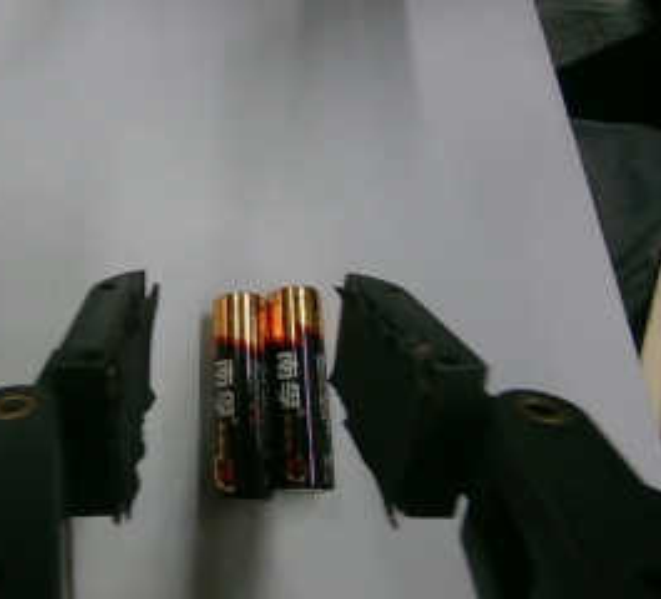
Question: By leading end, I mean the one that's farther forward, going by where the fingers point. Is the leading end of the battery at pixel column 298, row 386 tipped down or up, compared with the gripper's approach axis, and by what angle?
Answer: 53 degrees up

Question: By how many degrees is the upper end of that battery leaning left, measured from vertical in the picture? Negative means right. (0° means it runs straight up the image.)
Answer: 5

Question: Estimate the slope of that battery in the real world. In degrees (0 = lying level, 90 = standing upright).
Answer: 2 degrees

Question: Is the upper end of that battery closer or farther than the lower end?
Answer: farther

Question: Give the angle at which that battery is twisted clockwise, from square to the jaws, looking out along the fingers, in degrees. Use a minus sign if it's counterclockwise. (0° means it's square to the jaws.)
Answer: -1

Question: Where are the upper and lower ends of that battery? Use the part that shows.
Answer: column 290, row 287 and column 306, row 490

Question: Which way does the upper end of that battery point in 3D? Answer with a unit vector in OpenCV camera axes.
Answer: (-0.10, -0.94, 0.32)

